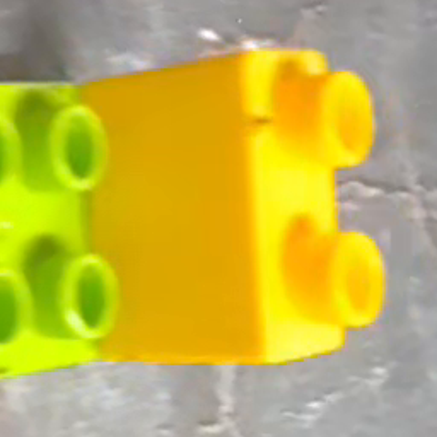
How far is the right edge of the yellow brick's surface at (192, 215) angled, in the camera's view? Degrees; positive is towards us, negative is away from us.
19
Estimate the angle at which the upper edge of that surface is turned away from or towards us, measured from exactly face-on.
towards by 3 deg
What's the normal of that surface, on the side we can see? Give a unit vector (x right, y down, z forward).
x=-0.31, y=0.05, z=-0.95
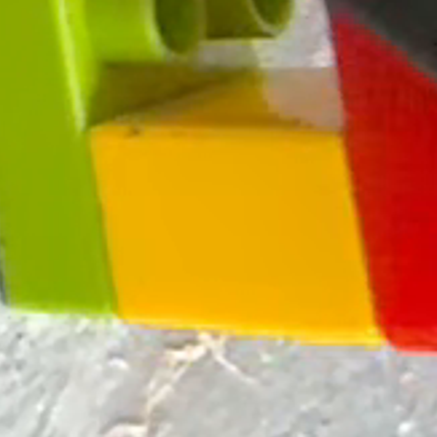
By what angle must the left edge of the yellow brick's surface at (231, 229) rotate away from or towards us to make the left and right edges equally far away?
turn it towards us by 25 deg
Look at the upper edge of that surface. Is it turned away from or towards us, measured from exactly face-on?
towards
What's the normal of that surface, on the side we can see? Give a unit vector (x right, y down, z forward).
x=-0.40, y=0.34, z=-0.85
